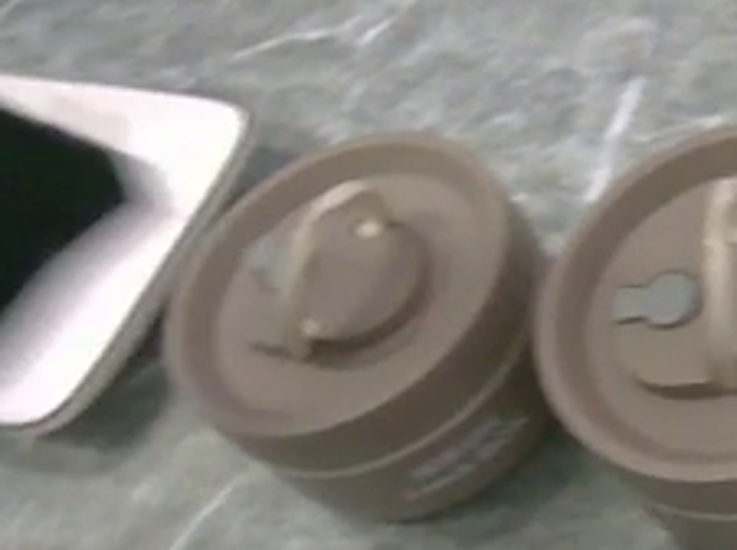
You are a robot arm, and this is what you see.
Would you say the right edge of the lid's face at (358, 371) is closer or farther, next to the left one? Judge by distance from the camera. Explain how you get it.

Normal (right, down, forward): (-0.52, -0.58, -0.62)
Result: closer

